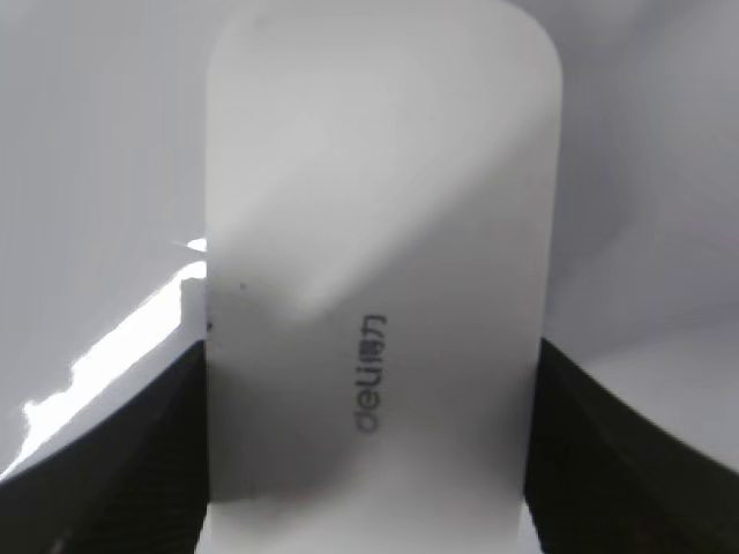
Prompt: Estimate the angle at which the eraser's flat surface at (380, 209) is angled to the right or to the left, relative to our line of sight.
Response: 2 degrees right

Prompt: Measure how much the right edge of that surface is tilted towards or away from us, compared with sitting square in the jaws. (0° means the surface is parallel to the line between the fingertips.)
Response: 0 degrees

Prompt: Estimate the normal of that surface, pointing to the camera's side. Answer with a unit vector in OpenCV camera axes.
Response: (0.02, 0.15, -0.99)

